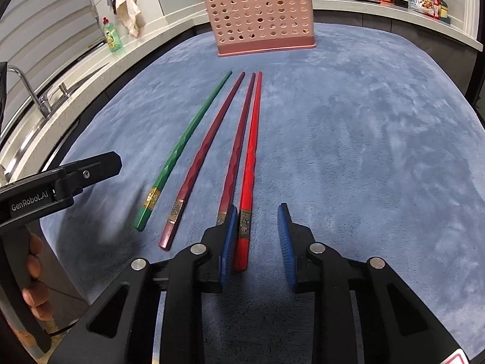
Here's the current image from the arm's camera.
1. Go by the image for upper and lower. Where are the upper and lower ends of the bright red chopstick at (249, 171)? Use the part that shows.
(260, 71) and (240, 271)
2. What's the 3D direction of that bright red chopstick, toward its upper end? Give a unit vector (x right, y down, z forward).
(0.10, -0.84, 0.54)
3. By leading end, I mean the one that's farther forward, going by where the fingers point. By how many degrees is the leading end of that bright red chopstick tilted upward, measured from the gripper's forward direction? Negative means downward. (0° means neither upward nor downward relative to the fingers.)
36
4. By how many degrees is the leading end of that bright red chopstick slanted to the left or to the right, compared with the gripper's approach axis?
To the right by 4 degrees.
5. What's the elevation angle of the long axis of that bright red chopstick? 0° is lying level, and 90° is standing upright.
0 degrees.
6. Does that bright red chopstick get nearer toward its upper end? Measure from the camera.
No.
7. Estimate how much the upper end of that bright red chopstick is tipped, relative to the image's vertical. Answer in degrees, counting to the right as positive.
6
